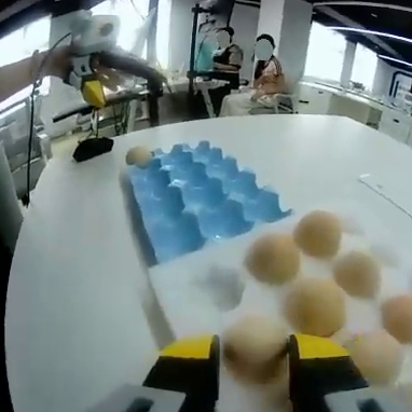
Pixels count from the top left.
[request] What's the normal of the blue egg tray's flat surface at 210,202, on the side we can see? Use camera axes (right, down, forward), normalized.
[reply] x=-0.01, y=-0.82, z=-0.58
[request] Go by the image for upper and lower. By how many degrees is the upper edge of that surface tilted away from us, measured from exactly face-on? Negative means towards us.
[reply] 56
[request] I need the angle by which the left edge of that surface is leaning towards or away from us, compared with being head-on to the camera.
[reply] 1 degree towards us
